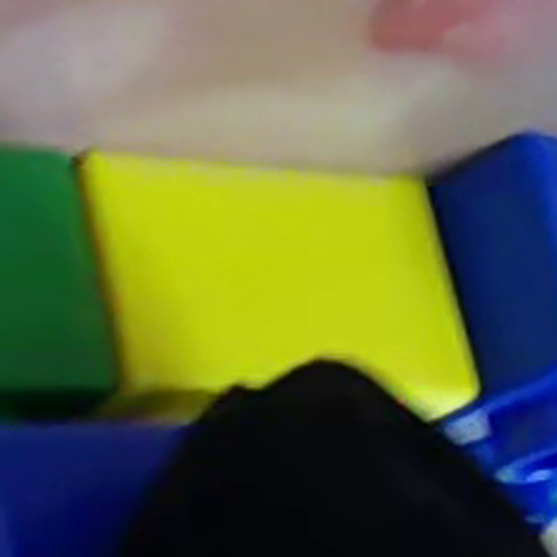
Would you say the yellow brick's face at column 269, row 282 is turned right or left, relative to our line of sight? right
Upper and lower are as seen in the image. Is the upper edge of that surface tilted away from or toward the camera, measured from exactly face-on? away from the camera
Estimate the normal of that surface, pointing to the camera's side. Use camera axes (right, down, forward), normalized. [0.64, -0.42, -0.64]
